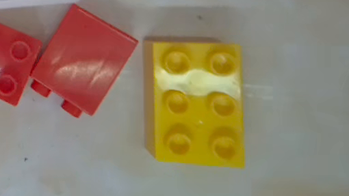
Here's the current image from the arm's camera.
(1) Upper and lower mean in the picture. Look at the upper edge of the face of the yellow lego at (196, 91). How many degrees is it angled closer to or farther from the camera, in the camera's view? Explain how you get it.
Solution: Normal (right, down, forward): [0.27, 0.13, -0.95]
Result: Closer by 7°.
